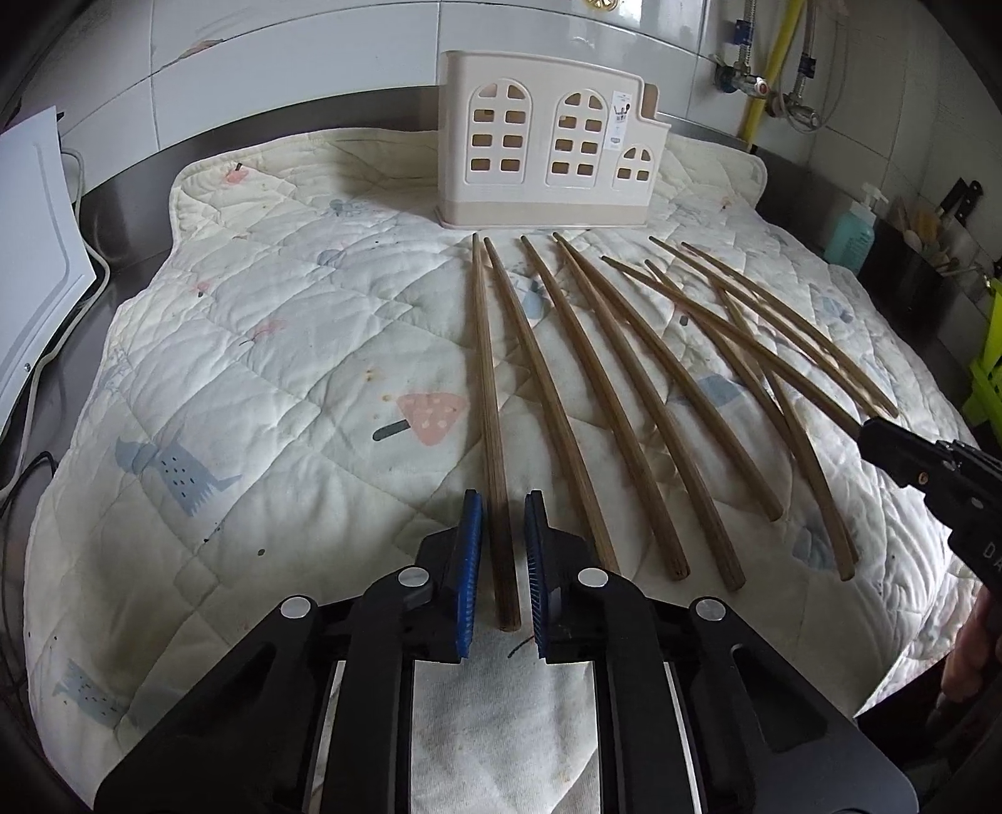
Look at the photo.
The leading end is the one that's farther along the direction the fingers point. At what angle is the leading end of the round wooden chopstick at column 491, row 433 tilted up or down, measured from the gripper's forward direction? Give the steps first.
Ends: upper column 475, row 233; lower column 510, row 631
Axis, lower to upper (right, down, forward): [-0.09, -0.77, 0.63]
Fingers: [0.00, -0.27, 0.96]
Result: 35° up
